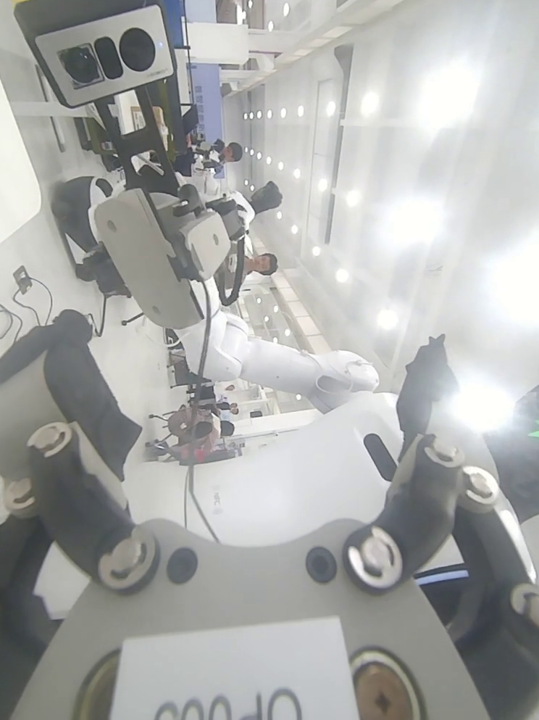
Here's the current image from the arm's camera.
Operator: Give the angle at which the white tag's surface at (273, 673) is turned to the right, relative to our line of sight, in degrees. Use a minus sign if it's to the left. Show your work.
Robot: Normal (right, down, forward): (-0.08, -0.69, -0.72)
Result: -4
